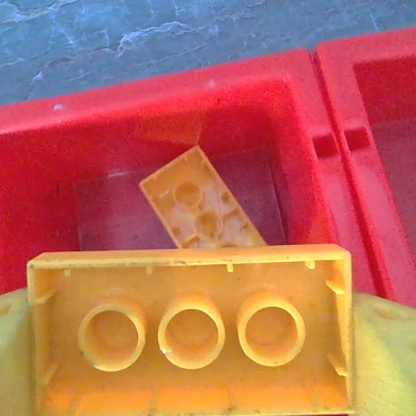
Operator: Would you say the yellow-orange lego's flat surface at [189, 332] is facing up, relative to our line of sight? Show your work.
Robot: Normal (right, down, forward): [0.02, 0.12, -0.99]
Result: no
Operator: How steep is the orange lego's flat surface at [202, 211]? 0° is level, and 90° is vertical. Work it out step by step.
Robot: Normal (right, down, forward): [-0.02, -0.05, -1.00]
Up: [-0.04, -0.15, -0.99]
Result: 6°
